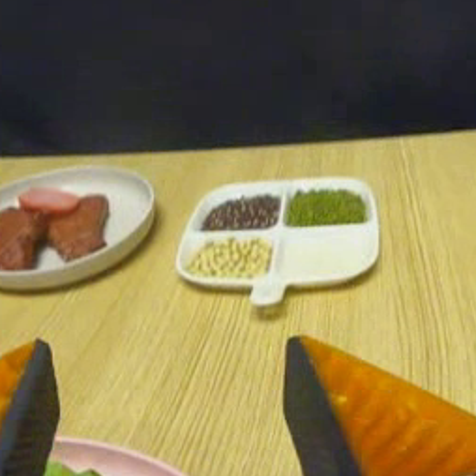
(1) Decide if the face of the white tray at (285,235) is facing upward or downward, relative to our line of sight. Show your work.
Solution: Normal (right, down, forward): x=-0.17, y=-0.77, z=-0.61
Result: Upward
